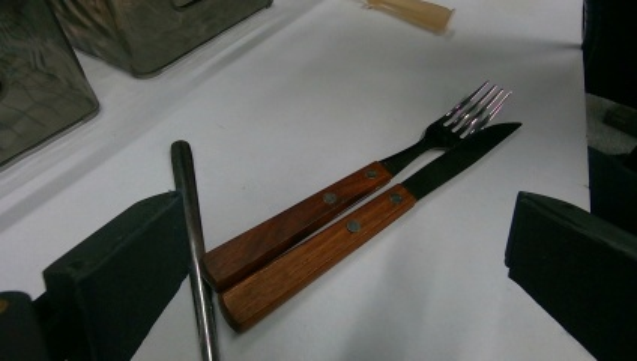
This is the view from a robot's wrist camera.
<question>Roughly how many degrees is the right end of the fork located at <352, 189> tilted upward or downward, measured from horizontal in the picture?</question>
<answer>Up by 31 deg</answer>
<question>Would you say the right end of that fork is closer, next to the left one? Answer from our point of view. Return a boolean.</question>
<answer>False</answer>
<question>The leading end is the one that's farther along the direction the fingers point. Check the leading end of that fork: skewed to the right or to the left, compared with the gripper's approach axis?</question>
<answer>Right</answer>
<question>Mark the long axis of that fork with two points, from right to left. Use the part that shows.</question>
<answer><508, 93> and <206, 278></answer>
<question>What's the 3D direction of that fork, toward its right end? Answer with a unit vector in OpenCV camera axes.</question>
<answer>(0.76, -0.42, 0.51)</answer>
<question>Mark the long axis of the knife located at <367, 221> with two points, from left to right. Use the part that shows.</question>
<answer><225, 318> and <515, 118></answer>
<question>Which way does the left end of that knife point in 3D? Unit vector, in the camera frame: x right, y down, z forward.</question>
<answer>(-0.77, 0.42, -0.49)</answer>
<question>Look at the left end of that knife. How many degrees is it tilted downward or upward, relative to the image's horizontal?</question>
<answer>Down by 35 deg</answer>
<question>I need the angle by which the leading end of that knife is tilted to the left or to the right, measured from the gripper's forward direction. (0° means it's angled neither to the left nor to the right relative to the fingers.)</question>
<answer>Right by 52 deg</answer>
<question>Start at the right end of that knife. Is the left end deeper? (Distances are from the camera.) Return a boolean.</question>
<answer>False</answer>
